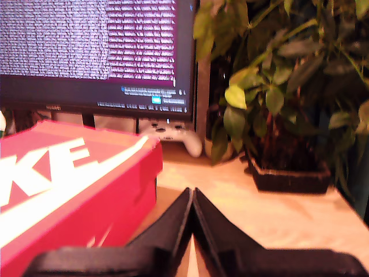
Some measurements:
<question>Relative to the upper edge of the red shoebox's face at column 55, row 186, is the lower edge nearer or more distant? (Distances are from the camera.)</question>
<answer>Nearer.</answer>
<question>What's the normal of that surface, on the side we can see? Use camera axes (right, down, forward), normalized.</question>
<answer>x=0.01, y=-0.94, z=-0.35</answer>
